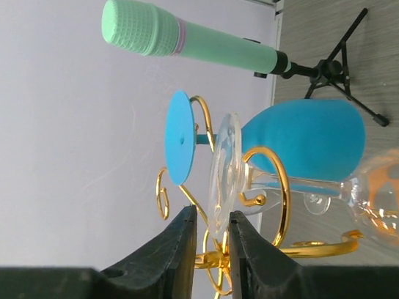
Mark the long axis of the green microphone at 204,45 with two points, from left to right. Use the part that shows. 101,22 and 300,67
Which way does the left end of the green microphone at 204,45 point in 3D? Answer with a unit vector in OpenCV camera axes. x=-0.81, y=0.03, z=-0.59
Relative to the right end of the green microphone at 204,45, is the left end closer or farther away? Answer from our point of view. Closer.
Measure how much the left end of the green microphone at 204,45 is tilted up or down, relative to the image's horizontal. 13° up.
